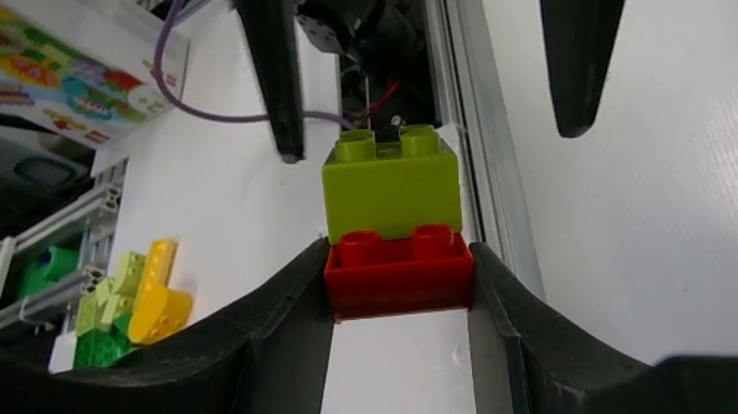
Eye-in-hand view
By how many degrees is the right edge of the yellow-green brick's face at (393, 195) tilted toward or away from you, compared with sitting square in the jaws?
Away from me by 5°.
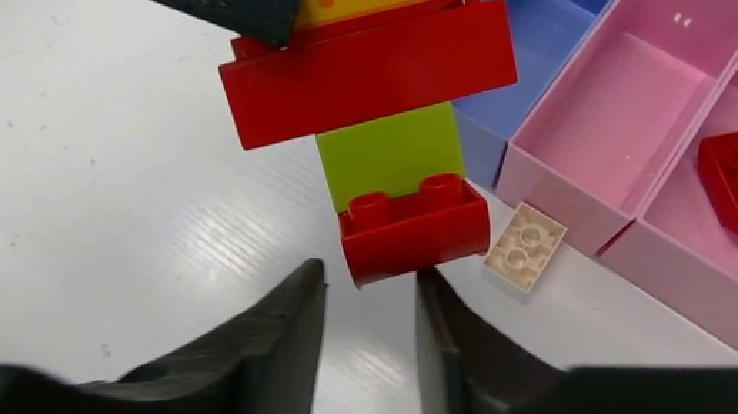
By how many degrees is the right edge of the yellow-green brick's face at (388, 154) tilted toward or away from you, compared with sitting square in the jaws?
Away from me by 7°.
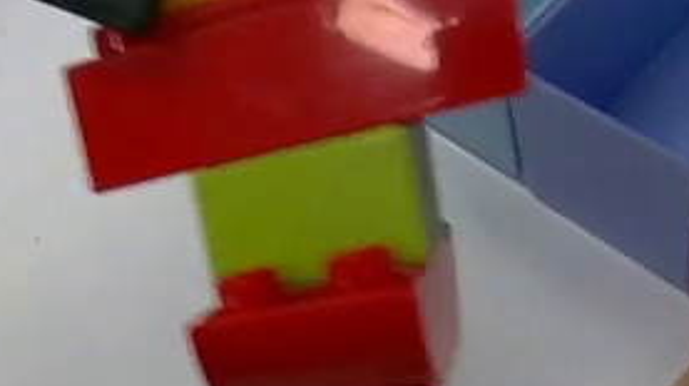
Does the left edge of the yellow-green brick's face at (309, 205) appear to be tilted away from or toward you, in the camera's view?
Away from me.
